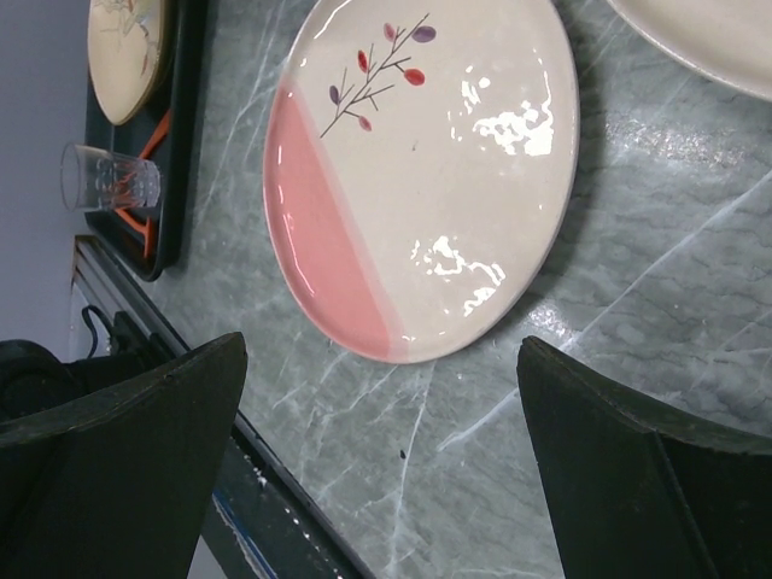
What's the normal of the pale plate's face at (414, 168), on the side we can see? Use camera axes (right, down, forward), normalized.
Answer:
x=-0.68, y=0.06, z=-0.73
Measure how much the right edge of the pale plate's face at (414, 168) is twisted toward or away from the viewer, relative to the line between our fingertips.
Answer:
41° toward
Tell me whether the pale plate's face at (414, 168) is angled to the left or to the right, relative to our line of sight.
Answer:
left
